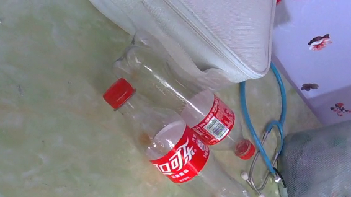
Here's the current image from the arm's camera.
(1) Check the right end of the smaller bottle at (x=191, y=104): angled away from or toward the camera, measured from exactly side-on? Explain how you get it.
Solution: Ends: right (x=253, y=156); left (x=124, y=49)
Axis, left to right (right, down, forward): (0.74, 0.59, 0.33)
Result: away
